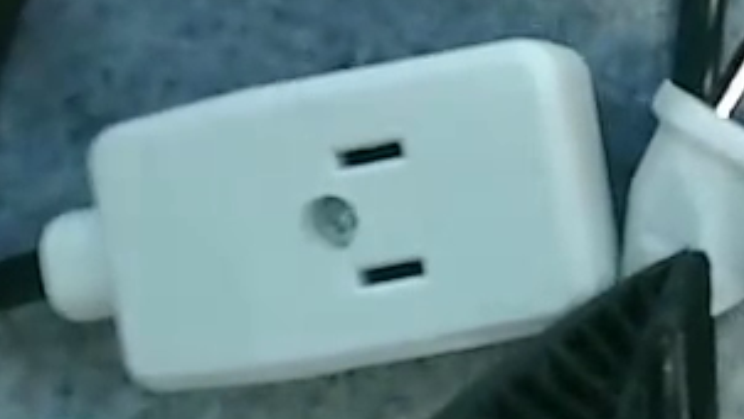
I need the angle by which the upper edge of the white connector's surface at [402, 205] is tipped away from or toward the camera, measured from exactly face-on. 11° toward the camera
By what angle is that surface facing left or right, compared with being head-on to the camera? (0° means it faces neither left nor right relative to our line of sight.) 16° left
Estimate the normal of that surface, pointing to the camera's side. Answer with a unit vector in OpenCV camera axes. [-0.29, 0.19, -0.94]
